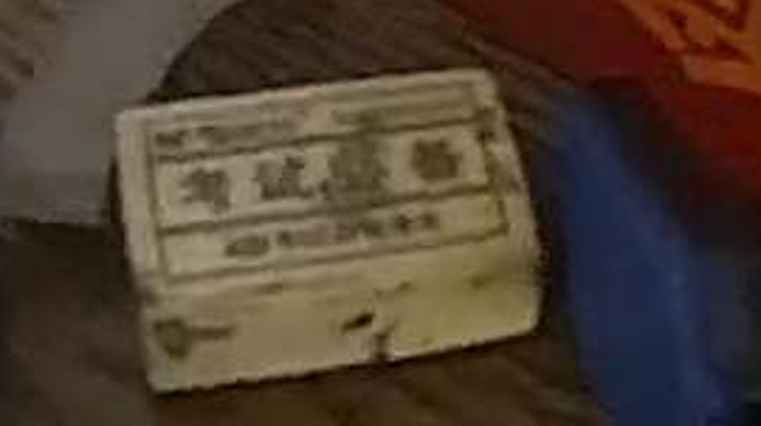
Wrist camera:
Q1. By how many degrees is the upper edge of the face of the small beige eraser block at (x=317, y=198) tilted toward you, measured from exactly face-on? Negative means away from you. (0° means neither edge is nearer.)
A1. -35

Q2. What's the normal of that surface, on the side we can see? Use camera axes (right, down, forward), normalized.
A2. [-0.05, -0.57, -0.82]

